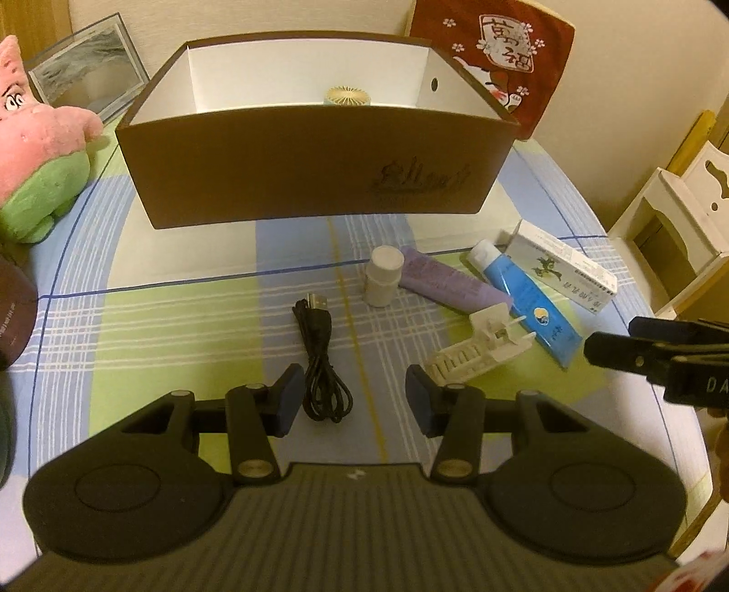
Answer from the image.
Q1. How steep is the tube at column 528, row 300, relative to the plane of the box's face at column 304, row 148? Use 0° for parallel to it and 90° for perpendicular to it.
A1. 54 degrees.

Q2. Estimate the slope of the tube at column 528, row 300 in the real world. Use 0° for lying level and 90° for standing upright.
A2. 9 degrees.

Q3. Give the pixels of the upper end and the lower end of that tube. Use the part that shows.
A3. column 476, row 244 and column 576, row 358

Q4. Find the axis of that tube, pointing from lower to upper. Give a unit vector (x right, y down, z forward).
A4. x=-0.67, y=-0.73, z=0.14

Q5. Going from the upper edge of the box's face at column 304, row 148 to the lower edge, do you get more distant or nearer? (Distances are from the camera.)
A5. More distant.

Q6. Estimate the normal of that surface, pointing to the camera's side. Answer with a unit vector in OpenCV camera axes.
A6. x=0.17, y=0.86, z=-0.48

